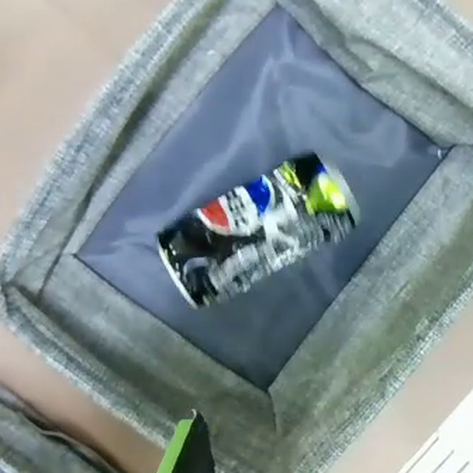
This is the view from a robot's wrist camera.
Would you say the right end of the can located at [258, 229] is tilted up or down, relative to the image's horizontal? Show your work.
Ends: right [345, 181]; left [172, 279]
Result: up
